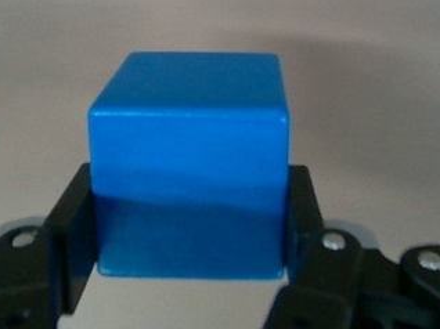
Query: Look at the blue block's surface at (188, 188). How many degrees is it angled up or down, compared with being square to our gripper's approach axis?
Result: down by 1°
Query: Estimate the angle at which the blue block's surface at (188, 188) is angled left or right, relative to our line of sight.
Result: left by 6°
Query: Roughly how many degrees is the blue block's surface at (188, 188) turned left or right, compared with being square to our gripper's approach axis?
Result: left by 1°
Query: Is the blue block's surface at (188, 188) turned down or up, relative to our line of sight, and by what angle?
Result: down by 27°
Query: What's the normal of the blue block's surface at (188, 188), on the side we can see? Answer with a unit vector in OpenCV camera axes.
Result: [-0.03, 0.42, -0.91]
